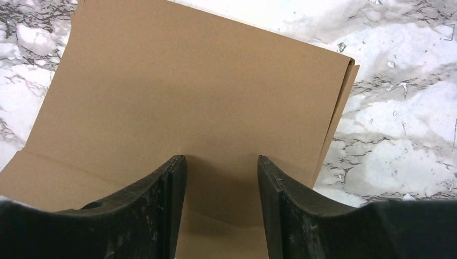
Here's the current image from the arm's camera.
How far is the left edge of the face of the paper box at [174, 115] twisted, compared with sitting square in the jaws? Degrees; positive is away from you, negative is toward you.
2
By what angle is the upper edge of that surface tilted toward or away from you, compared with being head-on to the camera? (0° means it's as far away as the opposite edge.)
7° away
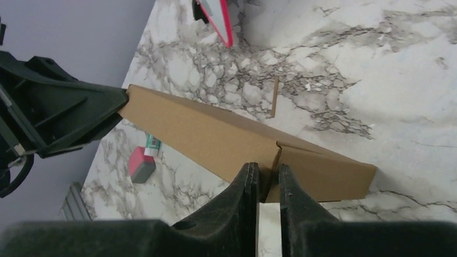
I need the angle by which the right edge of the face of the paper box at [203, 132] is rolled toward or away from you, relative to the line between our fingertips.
36° toward
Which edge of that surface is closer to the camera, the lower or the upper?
Lower
